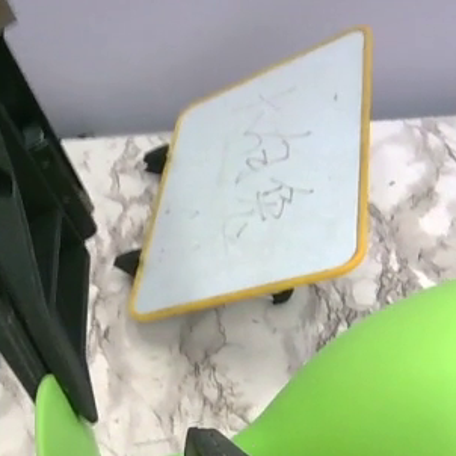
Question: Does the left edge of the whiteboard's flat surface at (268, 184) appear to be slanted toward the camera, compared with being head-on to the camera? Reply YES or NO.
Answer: NO

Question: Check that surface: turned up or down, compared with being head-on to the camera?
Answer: up

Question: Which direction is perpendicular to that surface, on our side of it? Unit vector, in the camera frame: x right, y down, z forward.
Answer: (-0.48, -0.64, -0.60)

